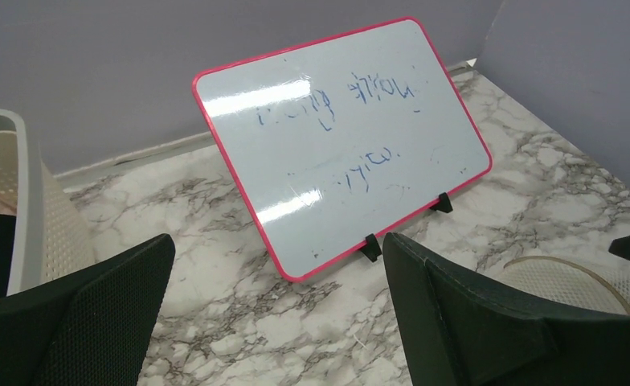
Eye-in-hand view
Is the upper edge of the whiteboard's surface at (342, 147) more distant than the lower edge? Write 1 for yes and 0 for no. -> 1
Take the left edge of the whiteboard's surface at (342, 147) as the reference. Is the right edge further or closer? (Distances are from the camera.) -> further
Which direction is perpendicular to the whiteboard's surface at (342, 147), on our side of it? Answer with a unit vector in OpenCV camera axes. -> [0.37, -0.22, -0.90]
